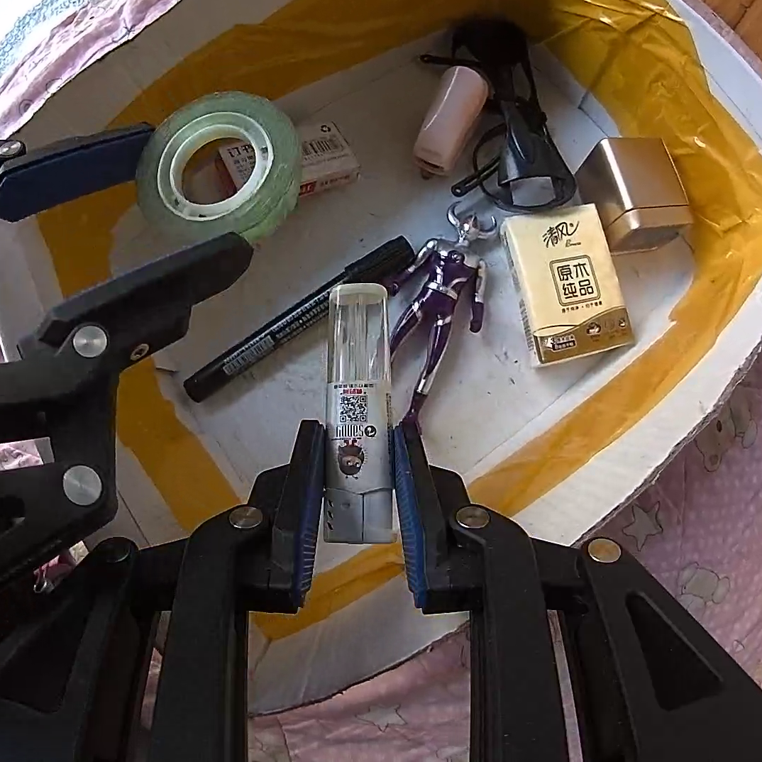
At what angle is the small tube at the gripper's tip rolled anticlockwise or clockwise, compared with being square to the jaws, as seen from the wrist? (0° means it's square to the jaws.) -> 0°
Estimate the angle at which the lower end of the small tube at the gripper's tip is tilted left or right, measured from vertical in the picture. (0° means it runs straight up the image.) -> 0°
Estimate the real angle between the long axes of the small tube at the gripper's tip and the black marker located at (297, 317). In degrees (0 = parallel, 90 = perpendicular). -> 57°
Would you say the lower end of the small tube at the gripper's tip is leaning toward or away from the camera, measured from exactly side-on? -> Toward the camera
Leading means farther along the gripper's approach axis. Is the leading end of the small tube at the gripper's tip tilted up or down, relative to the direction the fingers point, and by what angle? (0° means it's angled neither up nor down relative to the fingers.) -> 46° up
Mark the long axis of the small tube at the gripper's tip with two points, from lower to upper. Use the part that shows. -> (359, 543) and (359, 283)
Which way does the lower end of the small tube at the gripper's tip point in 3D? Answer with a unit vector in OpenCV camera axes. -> [0.02, 0.93, -0.37]
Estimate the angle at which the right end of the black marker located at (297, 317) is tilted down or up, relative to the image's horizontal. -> 36° up
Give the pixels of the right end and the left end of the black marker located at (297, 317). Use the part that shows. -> (407, 240) and (189, 396)
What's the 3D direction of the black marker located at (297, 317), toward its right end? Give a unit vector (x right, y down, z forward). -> [0.81, -0.59, 0.02]
